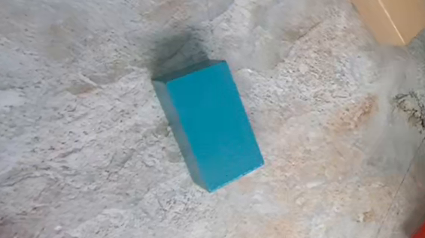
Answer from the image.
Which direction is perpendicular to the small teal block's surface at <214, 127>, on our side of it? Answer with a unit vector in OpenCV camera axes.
x=0.25, y=0.11, z=-0.96
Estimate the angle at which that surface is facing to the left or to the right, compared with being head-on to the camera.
15 deg right
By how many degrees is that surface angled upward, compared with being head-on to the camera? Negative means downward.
-7
